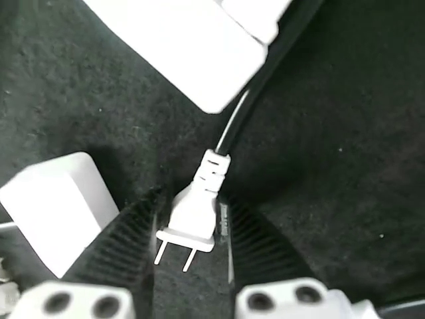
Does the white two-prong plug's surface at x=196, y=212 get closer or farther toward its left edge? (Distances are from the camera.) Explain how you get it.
Normal (right, down, forward): [-0.08, 0.32, -0.94]
Result: Farther

